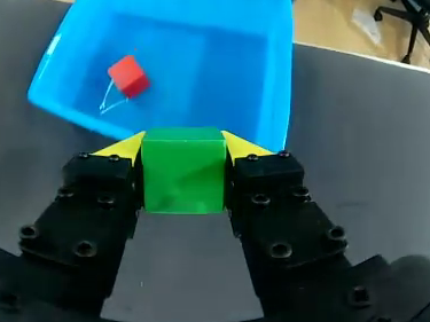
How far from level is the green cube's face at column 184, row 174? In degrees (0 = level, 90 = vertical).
19°.
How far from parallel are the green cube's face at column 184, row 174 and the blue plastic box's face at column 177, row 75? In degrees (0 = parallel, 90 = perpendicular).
17°.
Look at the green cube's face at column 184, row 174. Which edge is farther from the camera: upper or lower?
Lower.
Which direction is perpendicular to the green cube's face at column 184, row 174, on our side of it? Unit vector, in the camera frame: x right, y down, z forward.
[0.13, 0.21, -0.97]
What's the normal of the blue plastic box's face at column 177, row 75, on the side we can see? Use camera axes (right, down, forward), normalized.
[0.01, -0.05, -1.00]
